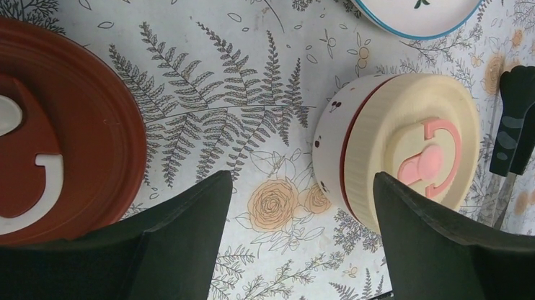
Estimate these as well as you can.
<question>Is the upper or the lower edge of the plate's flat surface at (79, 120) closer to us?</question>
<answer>the upper edge</answer>
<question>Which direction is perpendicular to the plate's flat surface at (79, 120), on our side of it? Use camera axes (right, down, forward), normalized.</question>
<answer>(0.38, 0.25, -0.89)</answer>
